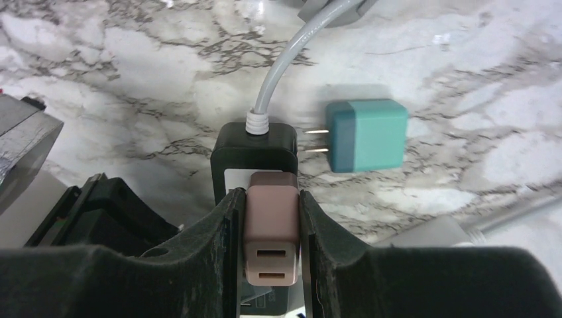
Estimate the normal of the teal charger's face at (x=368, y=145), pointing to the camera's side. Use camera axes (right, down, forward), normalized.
x=0.04, y=0.42, z=-0.91

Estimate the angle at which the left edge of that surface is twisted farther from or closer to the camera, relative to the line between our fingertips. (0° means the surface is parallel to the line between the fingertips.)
closer to the camera by 3 deg

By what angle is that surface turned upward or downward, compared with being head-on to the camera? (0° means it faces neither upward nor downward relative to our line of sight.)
downward by 24 deg

